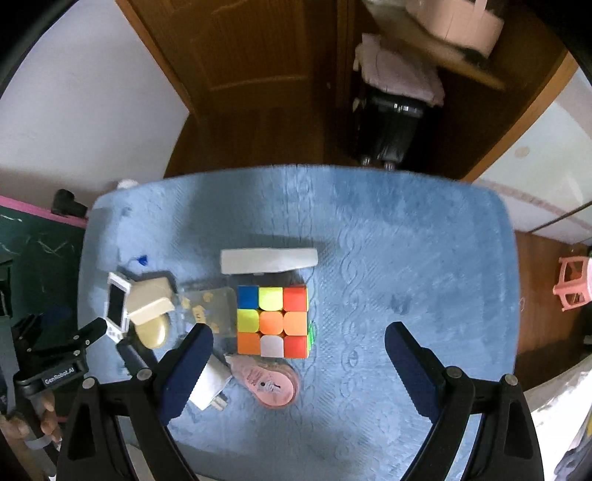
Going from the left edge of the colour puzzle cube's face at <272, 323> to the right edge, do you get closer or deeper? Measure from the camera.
closer
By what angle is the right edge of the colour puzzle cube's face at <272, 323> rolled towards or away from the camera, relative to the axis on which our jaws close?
towards by 6 deg
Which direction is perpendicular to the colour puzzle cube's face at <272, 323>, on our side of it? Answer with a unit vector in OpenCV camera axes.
(-0.12, -0.23, -0.97)
